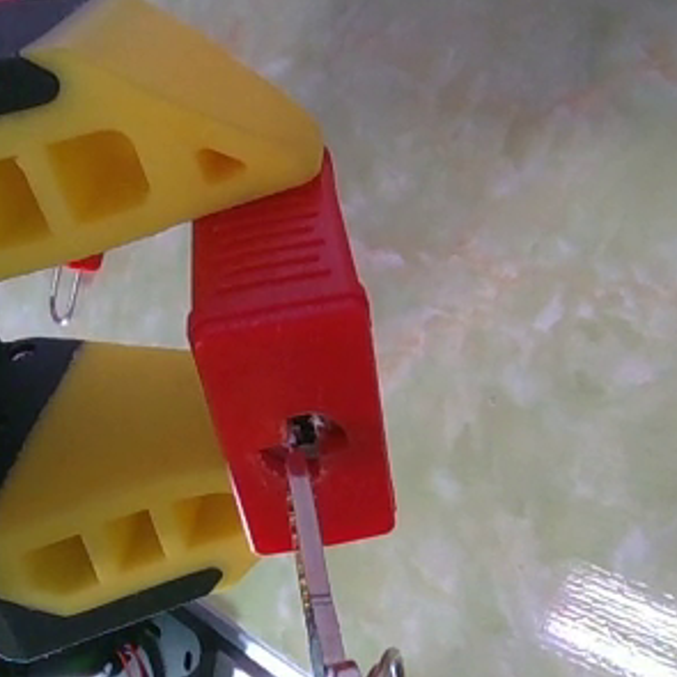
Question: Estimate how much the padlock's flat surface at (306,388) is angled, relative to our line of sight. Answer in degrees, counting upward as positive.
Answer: -39

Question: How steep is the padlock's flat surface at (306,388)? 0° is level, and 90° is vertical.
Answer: 63 degrees

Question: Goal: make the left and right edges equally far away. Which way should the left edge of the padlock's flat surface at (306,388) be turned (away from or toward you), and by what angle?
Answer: Turn it away from me by 5 degrees

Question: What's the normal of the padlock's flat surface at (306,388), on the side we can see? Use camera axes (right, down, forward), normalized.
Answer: x=0.10, y=0.58, z=-0.81

